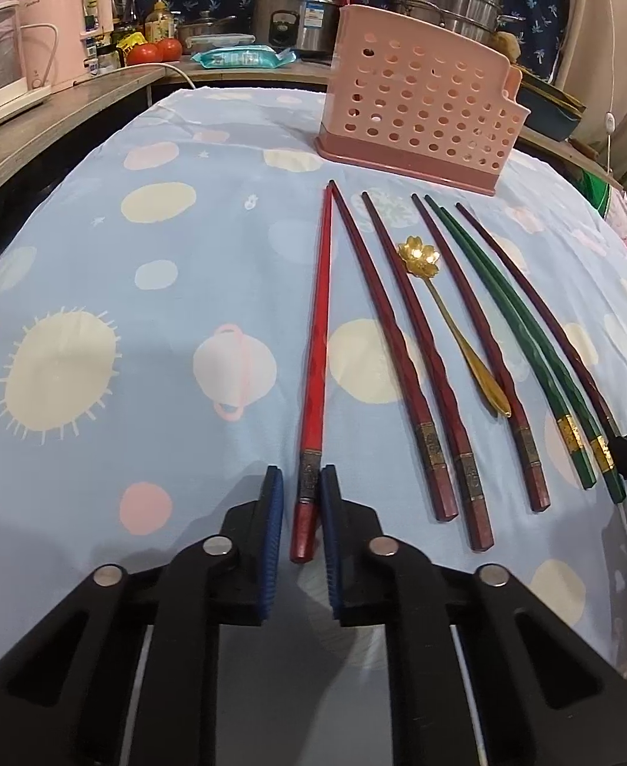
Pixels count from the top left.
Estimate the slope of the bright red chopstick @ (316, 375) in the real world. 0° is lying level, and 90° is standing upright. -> 1 deg
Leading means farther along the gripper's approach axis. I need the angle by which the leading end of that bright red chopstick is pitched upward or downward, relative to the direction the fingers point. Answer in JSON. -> {"direction": "up", "degrees": 42}
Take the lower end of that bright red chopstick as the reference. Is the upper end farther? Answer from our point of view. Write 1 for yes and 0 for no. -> 1
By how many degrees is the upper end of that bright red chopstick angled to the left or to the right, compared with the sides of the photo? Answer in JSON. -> {"direction": "right", "degrees": 4}
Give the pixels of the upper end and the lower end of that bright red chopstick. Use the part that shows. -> (327, 186) and (301, 563)
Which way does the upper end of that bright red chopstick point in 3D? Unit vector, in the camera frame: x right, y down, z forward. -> x=0.06, y=-0.84, z=0.55
